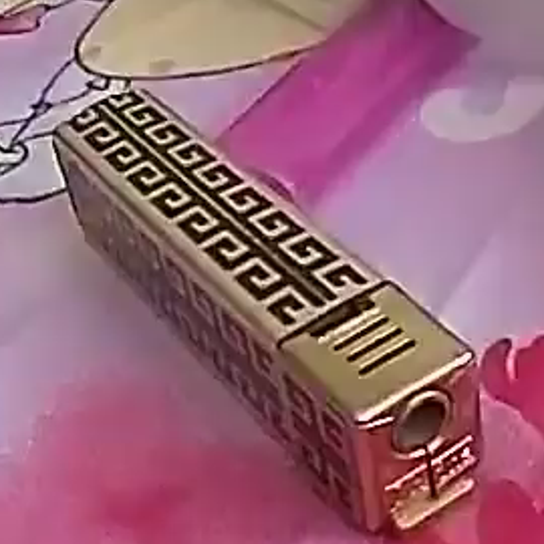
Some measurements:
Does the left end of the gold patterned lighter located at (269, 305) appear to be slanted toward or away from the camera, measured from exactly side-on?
Away.
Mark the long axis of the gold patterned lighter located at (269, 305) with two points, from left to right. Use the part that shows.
(69, 115) and (471, 495)
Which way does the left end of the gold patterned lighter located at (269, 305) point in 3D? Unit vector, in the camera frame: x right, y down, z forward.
x=-0.53, y=-0.48, z=0.70
